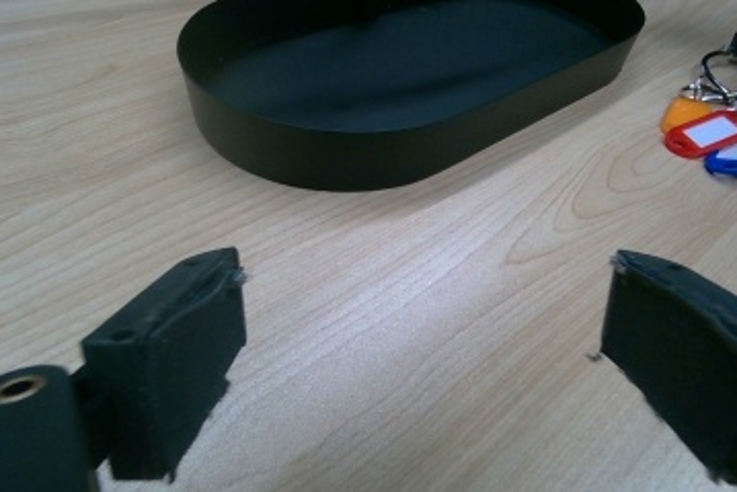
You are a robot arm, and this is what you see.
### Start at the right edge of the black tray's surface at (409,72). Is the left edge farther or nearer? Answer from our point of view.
nearer

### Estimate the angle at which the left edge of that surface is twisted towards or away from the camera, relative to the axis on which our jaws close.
6° towards

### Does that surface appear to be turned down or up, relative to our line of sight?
up

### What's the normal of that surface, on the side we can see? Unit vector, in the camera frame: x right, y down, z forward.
(0.07, -0.63, -0.77)

